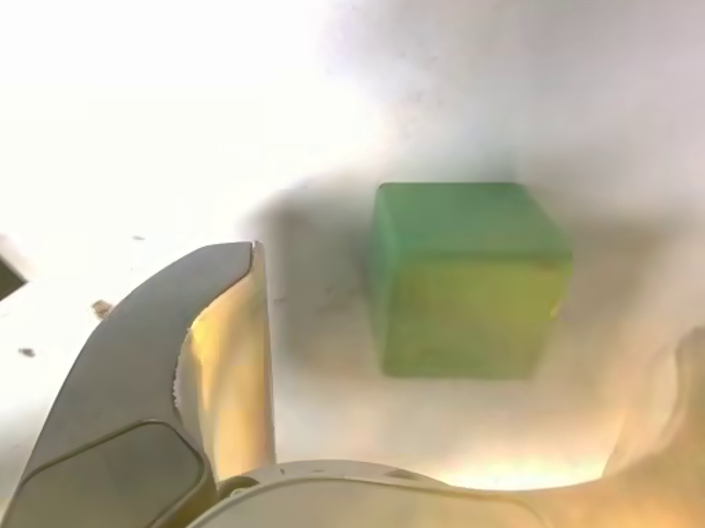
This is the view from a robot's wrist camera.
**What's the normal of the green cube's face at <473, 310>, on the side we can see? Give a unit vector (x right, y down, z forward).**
[0.07, 0.48, -0.87]

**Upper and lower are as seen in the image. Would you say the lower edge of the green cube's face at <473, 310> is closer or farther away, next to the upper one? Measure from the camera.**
farther away

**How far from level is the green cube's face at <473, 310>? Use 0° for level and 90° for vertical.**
2 degrees

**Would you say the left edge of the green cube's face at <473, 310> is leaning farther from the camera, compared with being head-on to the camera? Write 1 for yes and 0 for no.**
0

